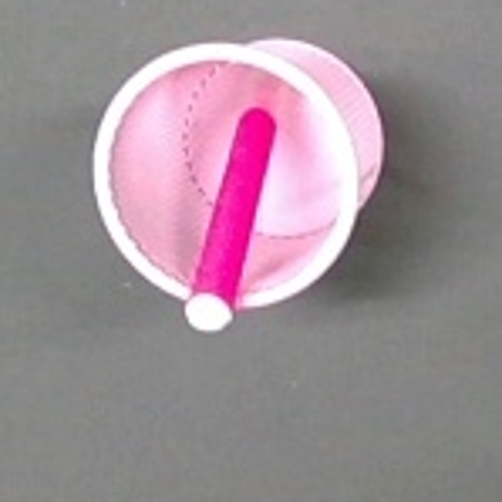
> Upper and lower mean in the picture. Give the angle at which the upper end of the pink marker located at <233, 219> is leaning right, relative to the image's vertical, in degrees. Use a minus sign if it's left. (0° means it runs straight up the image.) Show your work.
Ends: upper <261, 108>; lower <205, 330>
Result: 14
